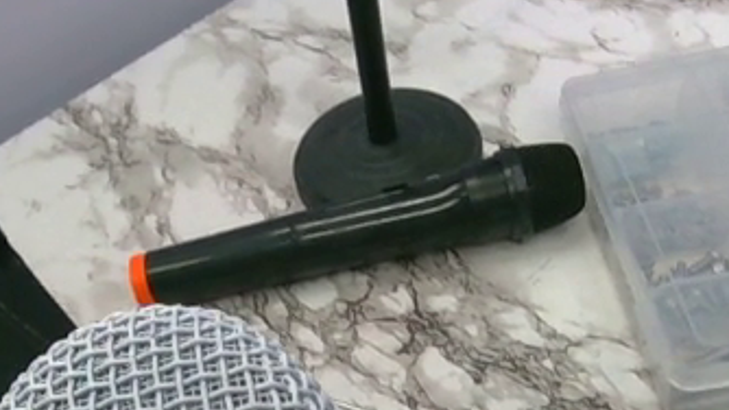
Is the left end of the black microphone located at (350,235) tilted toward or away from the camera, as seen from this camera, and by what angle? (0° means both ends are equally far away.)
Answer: Away from the camera by 4 degrees.
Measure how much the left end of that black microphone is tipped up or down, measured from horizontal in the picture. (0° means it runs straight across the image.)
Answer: Down by 14 degrees.
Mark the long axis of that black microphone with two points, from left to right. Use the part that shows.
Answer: (133,290) and (582,177)
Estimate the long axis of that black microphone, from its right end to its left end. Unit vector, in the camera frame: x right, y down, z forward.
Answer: [-0.97, 0.24, 0.05]
